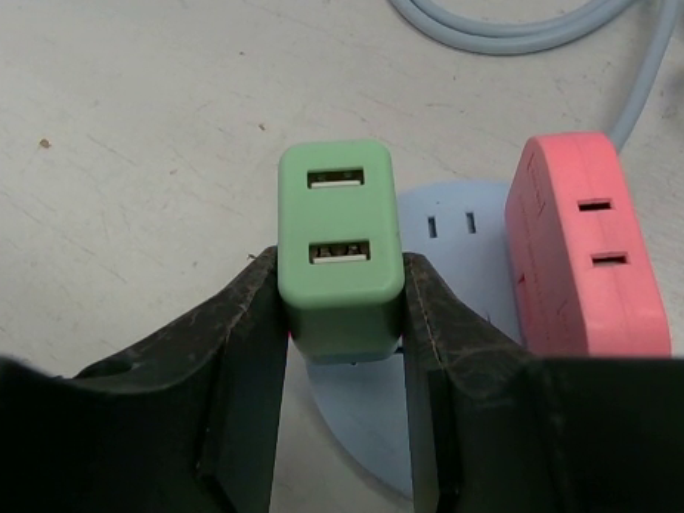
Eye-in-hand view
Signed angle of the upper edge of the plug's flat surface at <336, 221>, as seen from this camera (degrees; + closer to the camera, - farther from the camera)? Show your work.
Normal (right, down, forward): [-0.06, -0.40, -0.92]
Result: -27
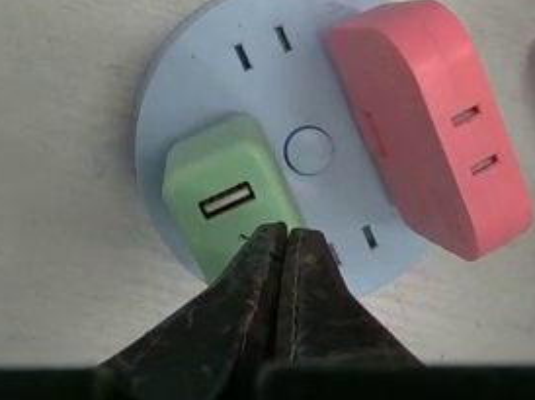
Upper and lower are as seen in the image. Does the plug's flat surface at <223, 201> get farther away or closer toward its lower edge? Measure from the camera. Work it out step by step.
Normal (right, down, forward): [0.06, 0.24, -0.97]
Result: farther away
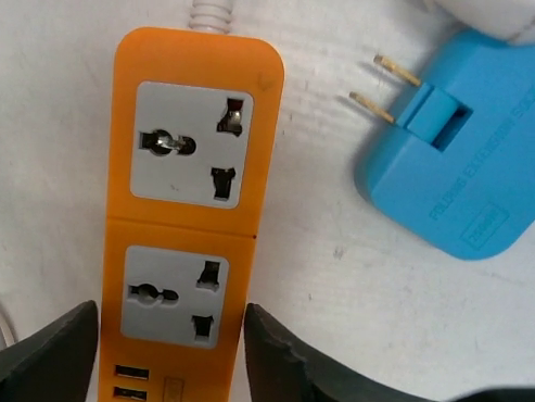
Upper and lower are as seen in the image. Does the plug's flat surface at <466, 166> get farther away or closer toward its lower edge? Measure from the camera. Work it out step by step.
Normal (right, down, forward): [0.08, 0.18, -0.98]
Result: farther away
